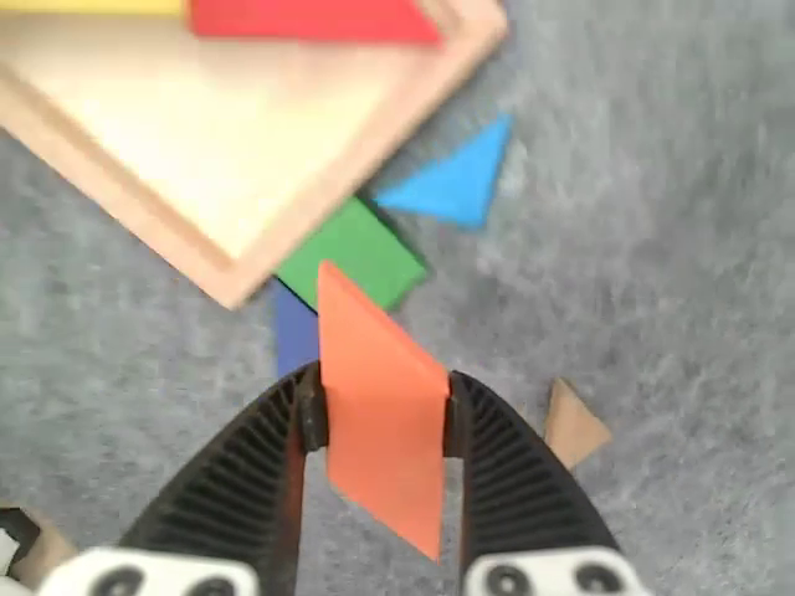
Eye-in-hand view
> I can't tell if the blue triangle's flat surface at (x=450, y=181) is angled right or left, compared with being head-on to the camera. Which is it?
Right.
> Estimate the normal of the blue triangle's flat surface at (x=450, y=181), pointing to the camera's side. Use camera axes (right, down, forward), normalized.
(0.07, 0.33, -0.94)
